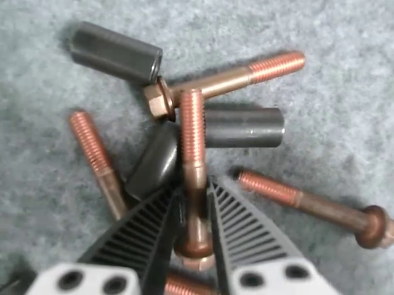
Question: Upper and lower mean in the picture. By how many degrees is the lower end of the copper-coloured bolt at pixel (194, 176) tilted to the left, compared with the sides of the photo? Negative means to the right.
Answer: -2

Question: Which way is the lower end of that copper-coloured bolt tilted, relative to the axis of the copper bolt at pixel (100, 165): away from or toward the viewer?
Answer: Away

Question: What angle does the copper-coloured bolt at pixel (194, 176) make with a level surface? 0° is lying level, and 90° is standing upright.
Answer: 16°

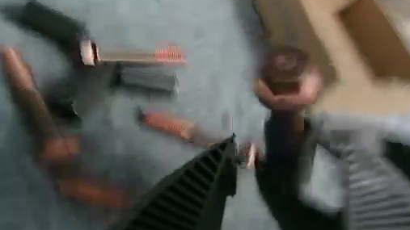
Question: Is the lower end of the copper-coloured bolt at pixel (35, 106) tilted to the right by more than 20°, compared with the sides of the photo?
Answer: Yes

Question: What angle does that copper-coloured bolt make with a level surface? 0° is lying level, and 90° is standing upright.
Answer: 0°

